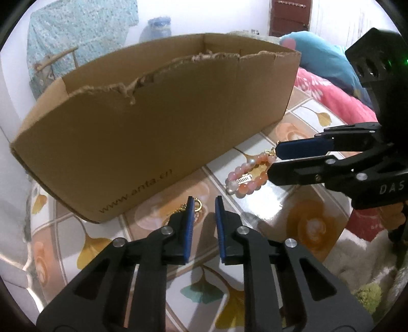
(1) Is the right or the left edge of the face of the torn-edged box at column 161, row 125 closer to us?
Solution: the left edge
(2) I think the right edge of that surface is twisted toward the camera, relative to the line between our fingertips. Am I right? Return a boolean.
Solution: false
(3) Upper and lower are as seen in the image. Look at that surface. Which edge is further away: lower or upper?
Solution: the lower edge
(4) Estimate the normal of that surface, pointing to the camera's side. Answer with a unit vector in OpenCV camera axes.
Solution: (0.60, 0.65, -0.47)
